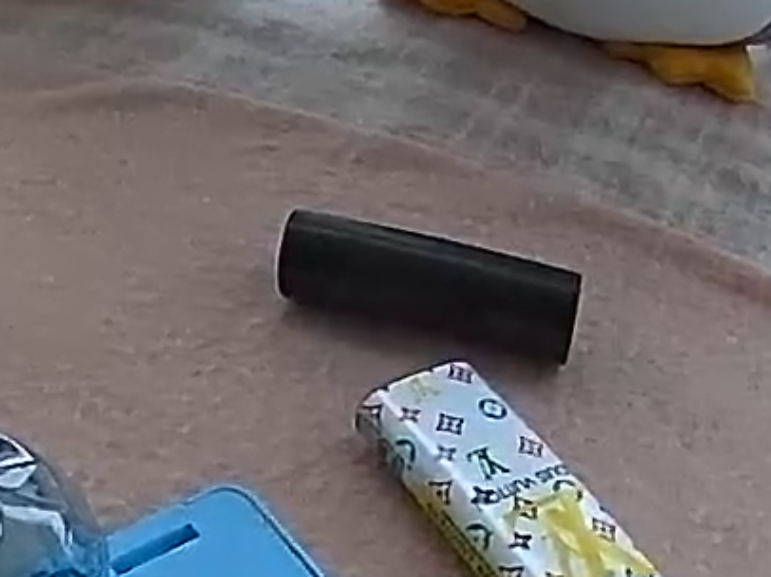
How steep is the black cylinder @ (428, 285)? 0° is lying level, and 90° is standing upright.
0°
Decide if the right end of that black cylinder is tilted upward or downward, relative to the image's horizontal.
Down
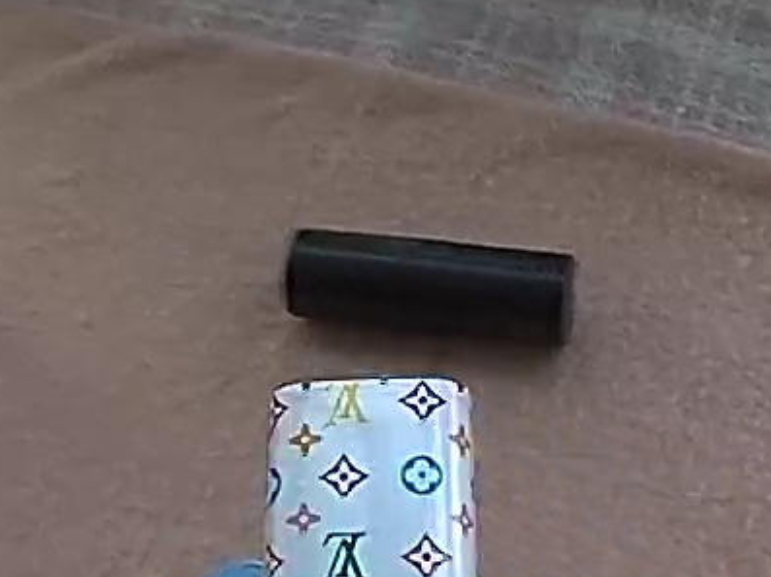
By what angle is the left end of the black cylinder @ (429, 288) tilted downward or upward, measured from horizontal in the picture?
Up by 7°
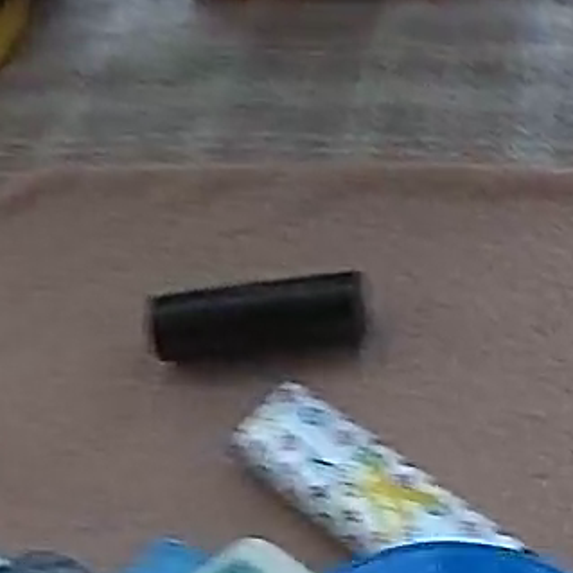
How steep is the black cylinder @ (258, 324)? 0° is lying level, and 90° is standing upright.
1°
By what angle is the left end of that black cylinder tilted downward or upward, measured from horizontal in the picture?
Down by 7°
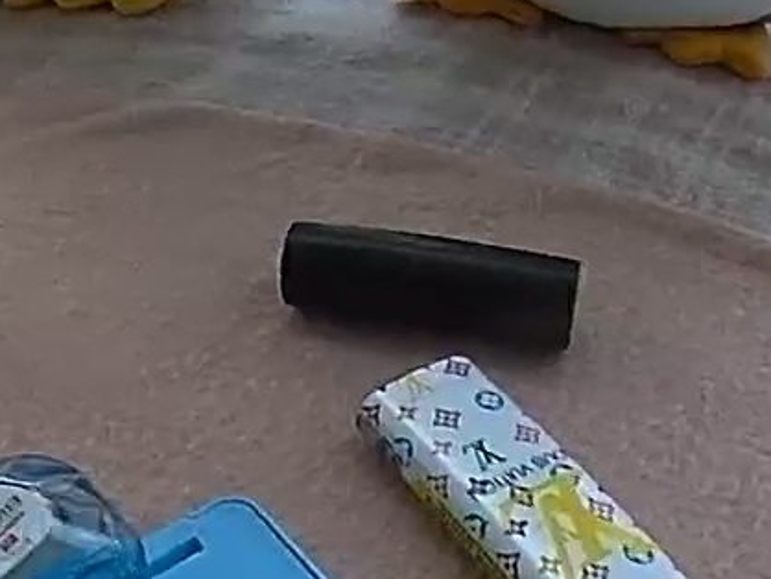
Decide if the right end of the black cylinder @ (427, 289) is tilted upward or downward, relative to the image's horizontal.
Down
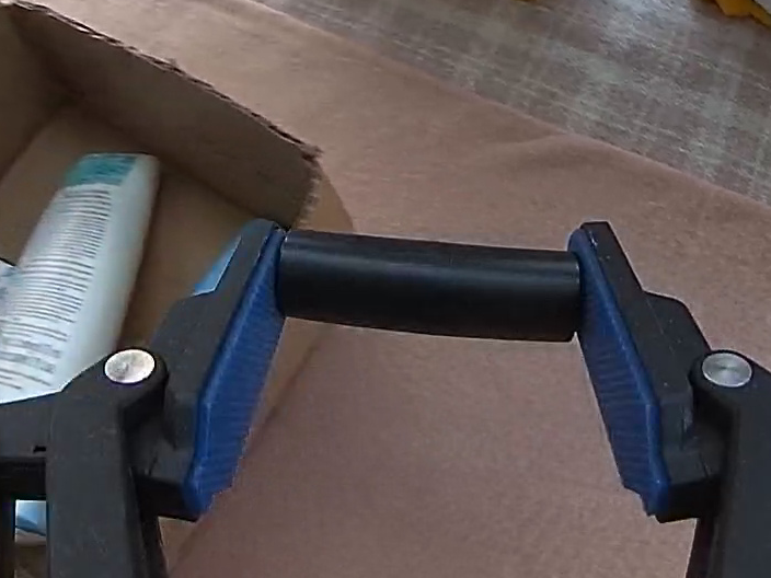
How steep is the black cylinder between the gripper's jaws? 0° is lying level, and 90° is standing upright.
4°
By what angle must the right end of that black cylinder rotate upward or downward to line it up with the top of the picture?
Turn it up by 5°
